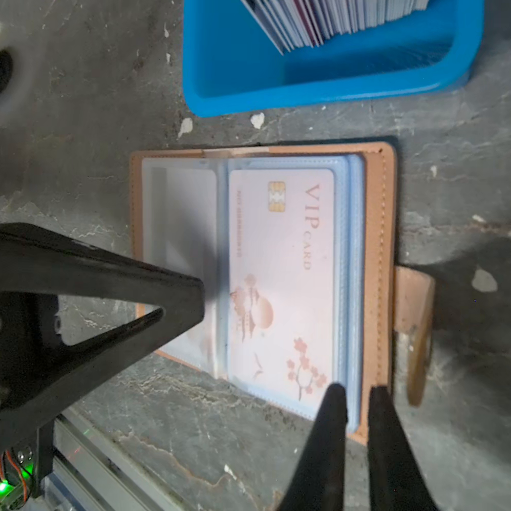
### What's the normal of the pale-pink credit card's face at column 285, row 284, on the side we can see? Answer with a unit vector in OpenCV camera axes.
(-0.71, 0.14, -0.69)

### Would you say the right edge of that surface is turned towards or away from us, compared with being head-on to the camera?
Towards

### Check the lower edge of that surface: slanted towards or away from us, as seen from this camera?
Away

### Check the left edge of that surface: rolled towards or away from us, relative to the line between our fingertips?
Away

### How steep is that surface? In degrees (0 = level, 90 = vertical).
1°

